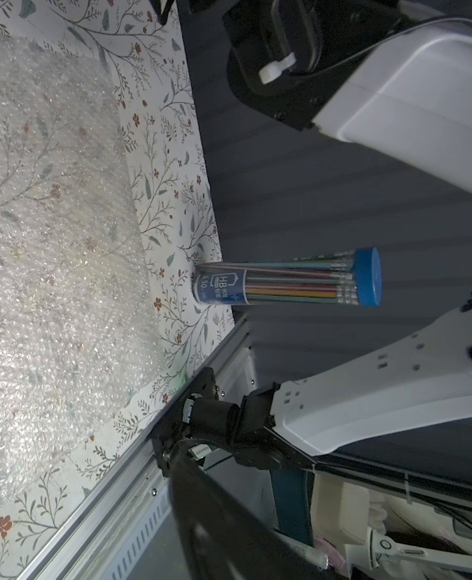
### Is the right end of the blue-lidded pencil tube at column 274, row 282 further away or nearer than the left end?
Nearer.

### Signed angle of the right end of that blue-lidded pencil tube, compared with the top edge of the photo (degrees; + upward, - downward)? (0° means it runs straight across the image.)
3

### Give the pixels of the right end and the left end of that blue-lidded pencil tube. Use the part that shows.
column 381, row 277 and column 192, row 286

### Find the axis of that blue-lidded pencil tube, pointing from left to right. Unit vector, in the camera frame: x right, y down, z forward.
x=0.95, y=-0.04, z=-0.31

